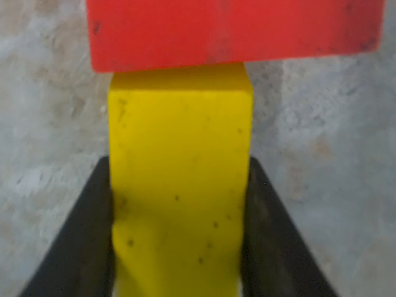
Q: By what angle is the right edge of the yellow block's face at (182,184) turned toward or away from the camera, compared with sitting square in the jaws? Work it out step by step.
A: Normal (right, down, forward): x=0.07, y=0.58, z=-0.81
Line between the fingertips: x=1.00, y=0.00, z=0.04
Result: 2° away
